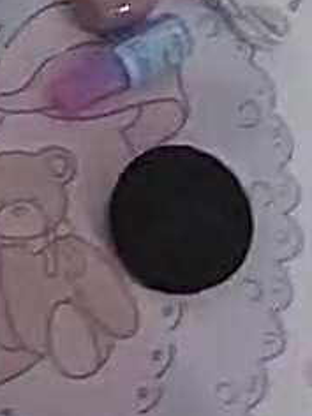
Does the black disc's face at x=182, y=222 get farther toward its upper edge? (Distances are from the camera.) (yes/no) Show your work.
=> Normal (right, down, forward): [0.28, -0.23, -0.93]
Result: yes
